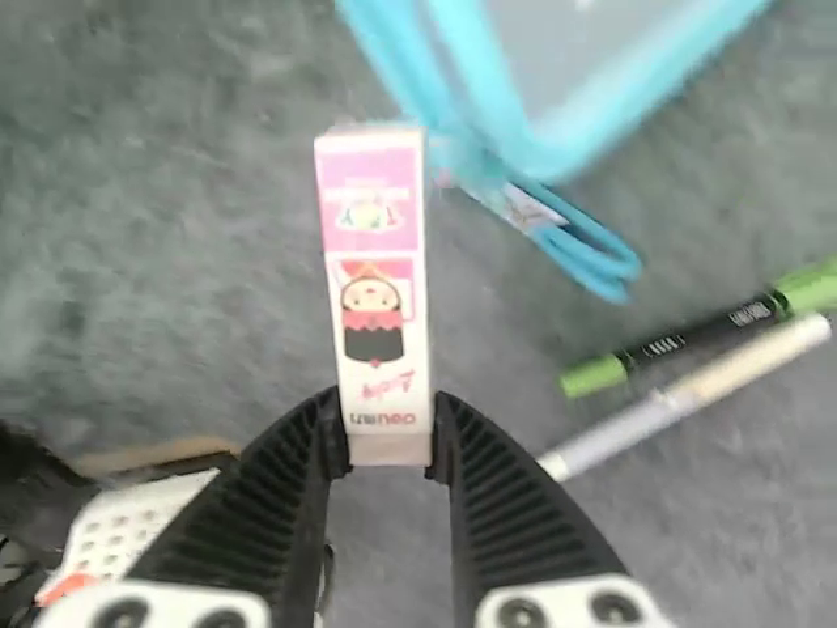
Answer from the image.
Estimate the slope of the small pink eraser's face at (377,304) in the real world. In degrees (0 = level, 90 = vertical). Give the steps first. Normal (right, down, forward): (0.00, 0.39, -0.92)
Up: (0.10, 0.25, -0.96)
Result: 10°
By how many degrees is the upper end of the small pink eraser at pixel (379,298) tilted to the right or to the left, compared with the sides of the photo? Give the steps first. Ends: upper (368,124); lower (389,468)
Result: 4° to the left
